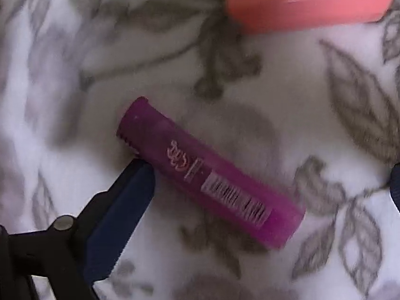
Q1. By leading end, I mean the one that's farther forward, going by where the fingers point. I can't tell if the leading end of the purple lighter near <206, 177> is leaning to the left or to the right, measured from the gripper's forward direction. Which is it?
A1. Left

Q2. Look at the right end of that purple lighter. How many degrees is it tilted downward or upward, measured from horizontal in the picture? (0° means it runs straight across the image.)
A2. Down by 35°

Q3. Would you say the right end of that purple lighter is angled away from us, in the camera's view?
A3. No

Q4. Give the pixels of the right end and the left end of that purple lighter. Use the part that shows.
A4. <294, 232> and <124, 112>

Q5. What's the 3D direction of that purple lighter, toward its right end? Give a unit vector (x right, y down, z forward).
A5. (0.79, 0.57, -0.22)

